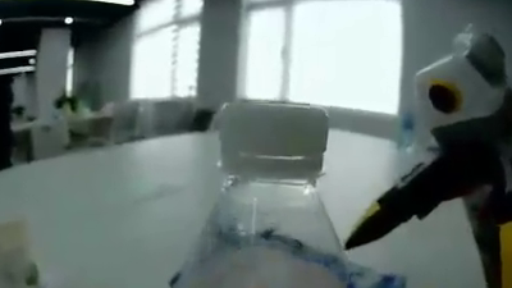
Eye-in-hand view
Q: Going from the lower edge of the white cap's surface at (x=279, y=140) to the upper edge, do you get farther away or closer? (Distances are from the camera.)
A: Closer.
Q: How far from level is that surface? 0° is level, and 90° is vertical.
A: 89°.
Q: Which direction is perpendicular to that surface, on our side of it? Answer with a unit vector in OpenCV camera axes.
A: x=-0.19, y=0.16, z=-0.97
